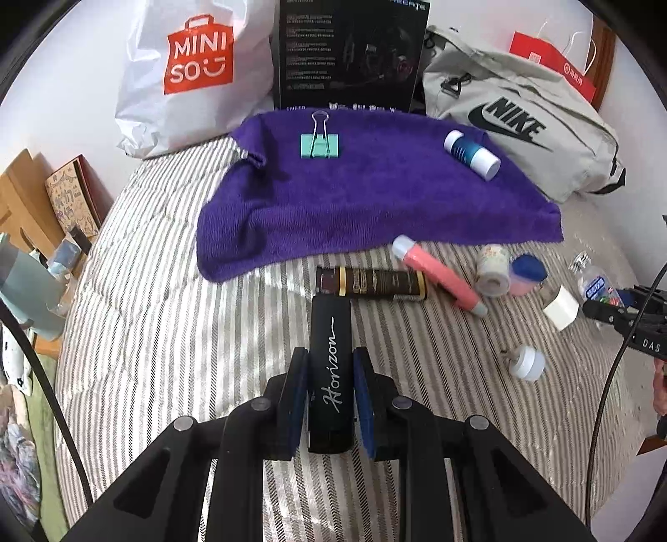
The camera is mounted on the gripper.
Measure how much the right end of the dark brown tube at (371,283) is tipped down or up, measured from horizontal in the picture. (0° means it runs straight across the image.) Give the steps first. Ends: right (427,287); left (315,279)
Result: 4° down
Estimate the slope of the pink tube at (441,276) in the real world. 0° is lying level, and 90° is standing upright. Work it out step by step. Ends: left (394,240); right (486,314)
Axis, right to left (right, down, forward): (-0.73, -0.59, 0.34)
Up: (0.05, -0.57, -0.82)
Result: 1°
